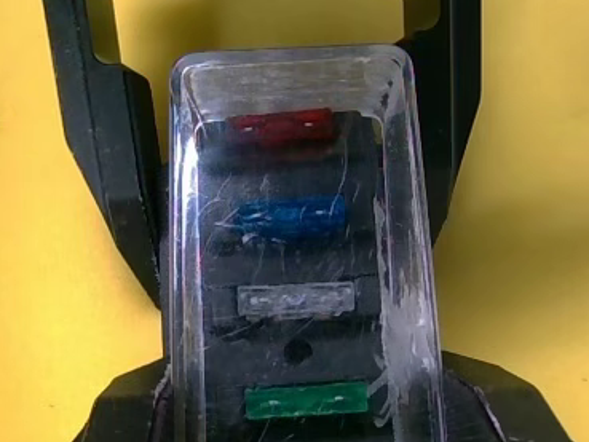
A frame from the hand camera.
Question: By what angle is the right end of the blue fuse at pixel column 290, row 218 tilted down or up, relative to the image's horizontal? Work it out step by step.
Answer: Ends: right column 345, row 216; left column 235, row 221
Result: 2° up

